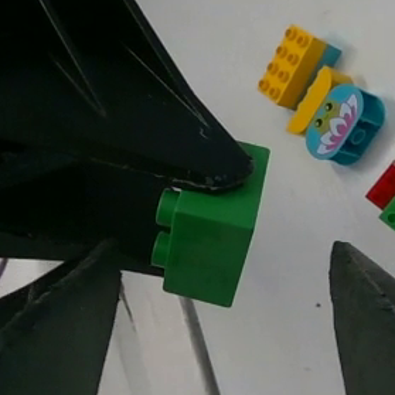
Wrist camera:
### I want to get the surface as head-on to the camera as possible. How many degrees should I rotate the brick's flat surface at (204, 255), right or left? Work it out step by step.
Normal (right, down, forward): x=-0.18, y=0.60, z=-0.78
Result: Turn it right by 13 degrees

